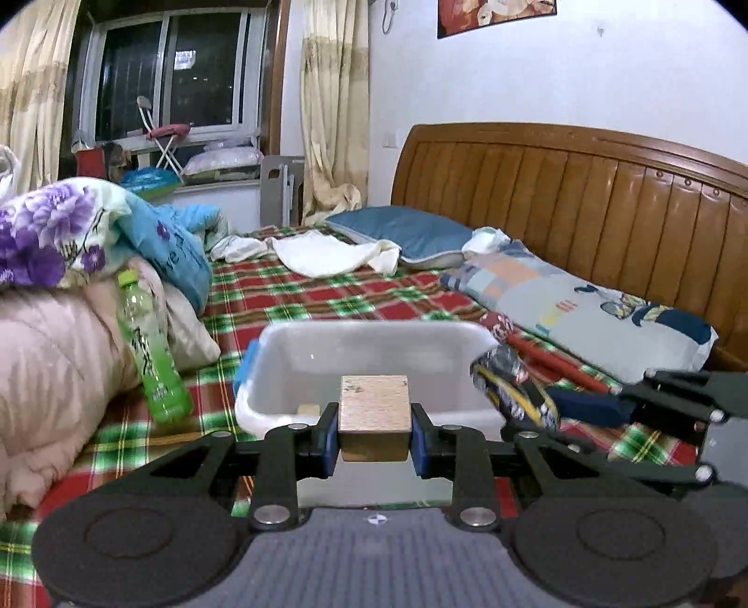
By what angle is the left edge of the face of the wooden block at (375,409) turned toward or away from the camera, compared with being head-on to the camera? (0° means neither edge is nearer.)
0°
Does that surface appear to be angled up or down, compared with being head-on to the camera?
Up
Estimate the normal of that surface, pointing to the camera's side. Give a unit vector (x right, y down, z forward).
[0.00, -0.84, -0.54]
